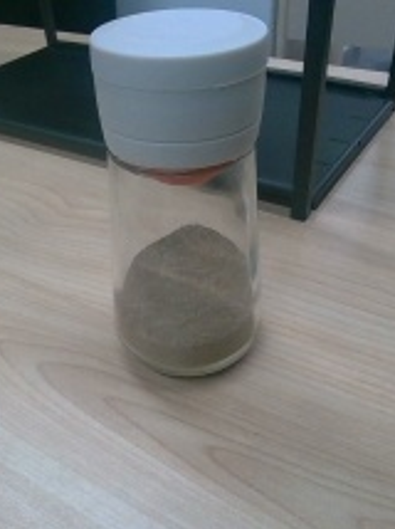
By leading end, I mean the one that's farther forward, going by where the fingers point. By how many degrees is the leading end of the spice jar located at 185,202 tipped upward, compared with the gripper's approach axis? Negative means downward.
-67
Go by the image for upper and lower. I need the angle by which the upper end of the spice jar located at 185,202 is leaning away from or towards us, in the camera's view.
35 deg towards
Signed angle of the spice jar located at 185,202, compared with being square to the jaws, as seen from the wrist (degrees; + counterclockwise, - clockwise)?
3
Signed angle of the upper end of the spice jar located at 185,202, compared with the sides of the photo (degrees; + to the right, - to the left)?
-2
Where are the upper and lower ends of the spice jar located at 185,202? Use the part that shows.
180,12 and 190,374
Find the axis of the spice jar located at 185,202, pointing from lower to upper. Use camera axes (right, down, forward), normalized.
(-0.01, -0.79, -0.61)
